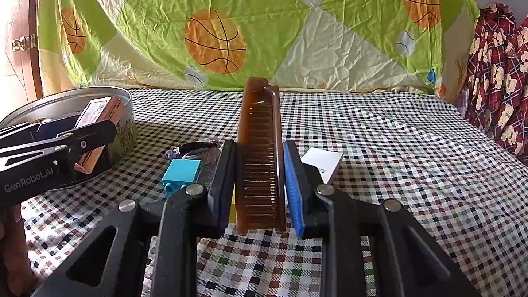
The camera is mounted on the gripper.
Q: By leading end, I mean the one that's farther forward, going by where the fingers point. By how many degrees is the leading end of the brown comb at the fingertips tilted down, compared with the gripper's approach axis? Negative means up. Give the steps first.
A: Ends: upper [260, 78]; lower [258, 234]
Axis, lower to upper (right, down, forward): (0.00, -0.91, 0.41)
Fingers: (-0.03, -0.50, 0.86)
Result: -36
